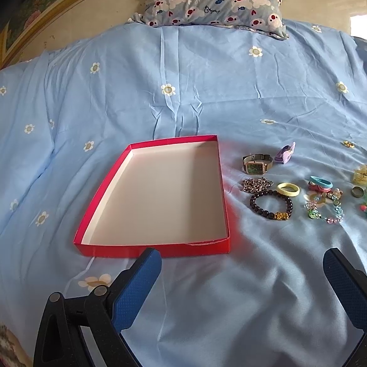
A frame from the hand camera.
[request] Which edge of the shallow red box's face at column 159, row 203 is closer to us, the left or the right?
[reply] the right edge
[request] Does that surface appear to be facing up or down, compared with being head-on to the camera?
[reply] up
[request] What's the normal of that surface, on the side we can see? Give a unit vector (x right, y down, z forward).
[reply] [-0.18, -0.80, -0.58]
